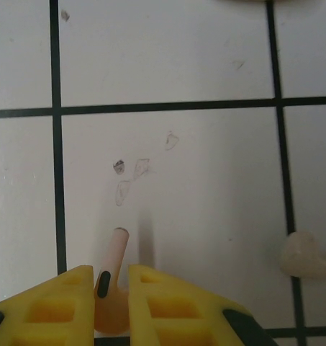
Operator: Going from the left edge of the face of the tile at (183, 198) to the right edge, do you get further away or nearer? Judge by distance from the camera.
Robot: further away
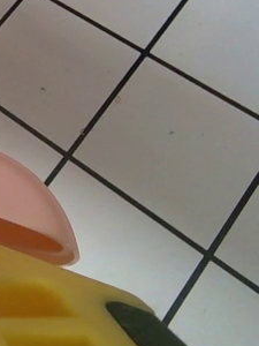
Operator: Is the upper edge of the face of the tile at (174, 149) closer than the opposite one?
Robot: no
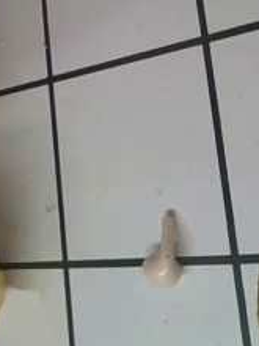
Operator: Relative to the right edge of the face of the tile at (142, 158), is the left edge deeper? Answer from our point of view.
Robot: yes
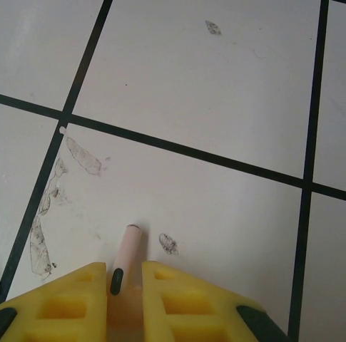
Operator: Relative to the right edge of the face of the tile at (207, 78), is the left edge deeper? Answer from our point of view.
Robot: no
